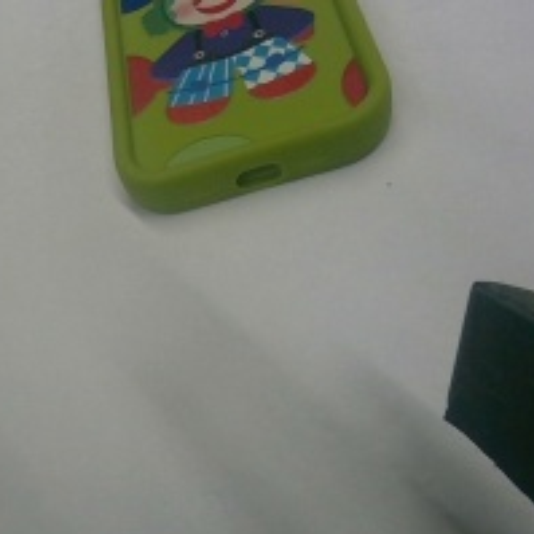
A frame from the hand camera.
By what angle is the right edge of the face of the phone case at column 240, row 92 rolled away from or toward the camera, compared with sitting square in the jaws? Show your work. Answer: Normal (right, down, forward): (-0.15, -0.52, -0.84)
Line between the fingertips: (0.98, 0.01, 0.20)
Result: 19° toward the camera.
